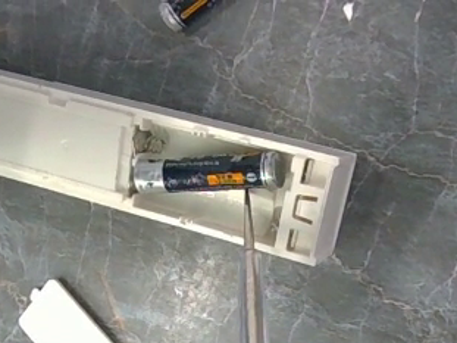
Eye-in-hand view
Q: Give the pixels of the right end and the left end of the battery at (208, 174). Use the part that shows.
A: (282, 171) and (132, 177)
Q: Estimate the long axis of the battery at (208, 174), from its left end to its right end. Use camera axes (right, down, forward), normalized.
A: x=0.90, y=-0.04, z=-0.44
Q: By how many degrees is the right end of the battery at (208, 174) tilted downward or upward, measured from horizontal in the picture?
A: 2° up
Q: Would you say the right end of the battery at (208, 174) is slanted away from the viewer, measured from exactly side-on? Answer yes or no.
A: no
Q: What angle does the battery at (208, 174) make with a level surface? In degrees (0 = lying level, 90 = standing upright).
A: 4°
